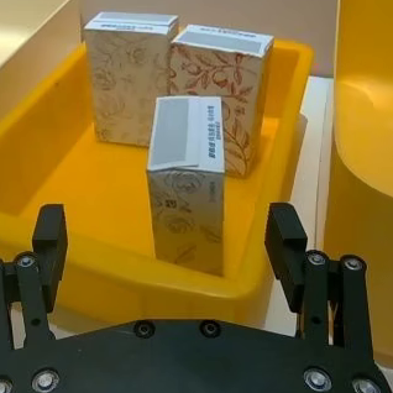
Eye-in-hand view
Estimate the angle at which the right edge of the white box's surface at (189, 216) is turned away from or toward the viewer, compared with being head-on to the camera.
Toward by 7°
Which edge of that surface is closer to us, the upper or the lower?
Upper
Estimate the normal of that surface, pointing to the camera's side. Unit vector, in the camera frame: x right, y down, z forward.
x=-0.07, y=0.71, z=-0.70
